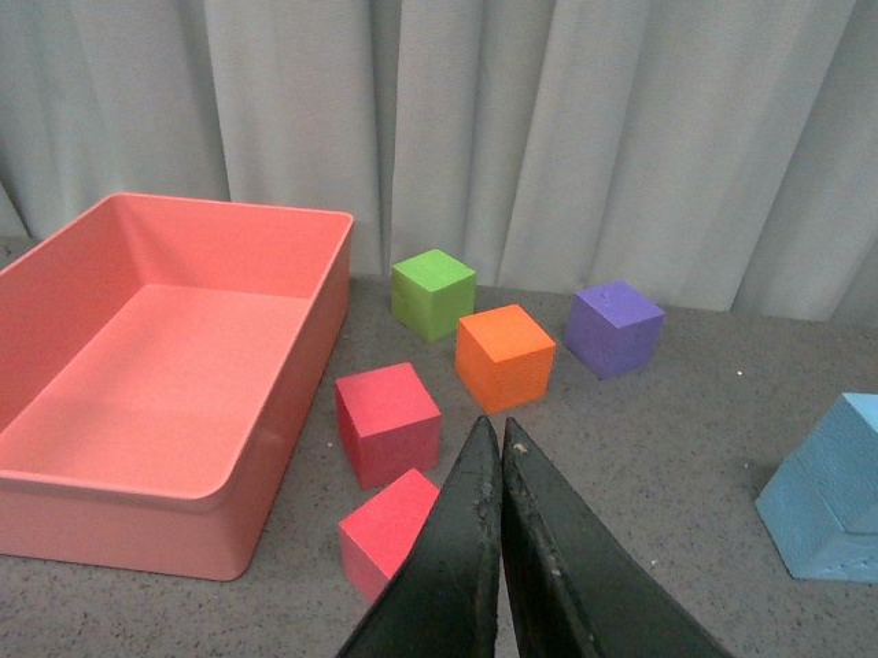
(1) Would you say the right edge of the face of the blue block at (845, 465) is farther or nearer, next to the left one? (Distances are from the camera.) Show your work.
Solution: Normal (right, down, forward): x=-1.00, y=-0.03, z=-0.07
Result: Nearer
